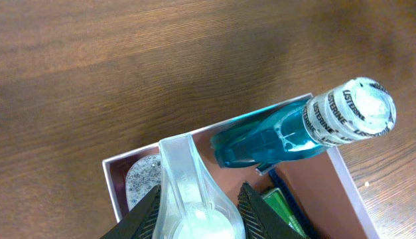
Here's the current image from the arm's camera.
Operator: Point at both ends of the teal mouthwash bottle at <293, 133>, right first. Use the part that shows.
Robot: <393, 101> and <216, 158>
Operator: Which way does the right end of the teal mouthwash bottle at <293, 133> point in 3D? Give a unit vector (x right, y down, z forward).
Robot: [0.49, -0.31, -0.82]
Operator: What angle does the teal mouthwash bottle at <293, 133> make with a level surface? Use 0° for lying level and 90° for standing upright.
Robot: 72 deg
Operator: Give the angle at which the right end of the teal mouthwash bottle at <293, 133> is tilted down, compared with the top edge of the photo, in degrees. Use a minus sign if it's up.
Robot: -18
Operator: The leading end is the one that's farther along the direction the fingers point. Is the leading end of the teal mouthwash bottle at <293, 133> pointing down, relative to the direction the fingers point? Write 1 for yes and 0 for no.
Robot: 1
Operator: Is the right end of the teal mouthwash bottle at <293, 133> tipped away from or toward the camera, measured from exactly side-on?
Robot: Toward the camera
